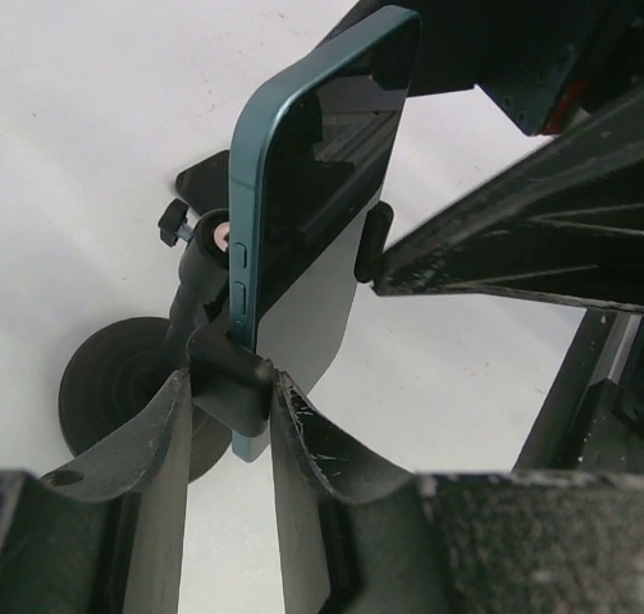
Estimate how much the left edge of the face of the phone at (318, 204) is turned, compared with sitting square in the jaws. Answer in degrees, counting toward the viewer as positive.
53
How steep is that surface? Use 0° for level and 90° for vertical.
70 degrees
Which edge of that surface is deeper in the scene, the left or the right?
right
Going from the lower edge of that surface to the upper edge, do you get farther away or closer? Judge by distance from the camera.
closer
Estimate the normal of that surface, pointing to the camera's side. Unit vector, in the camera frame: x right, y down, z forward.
x=0.85, y=0.44, z=-0.28
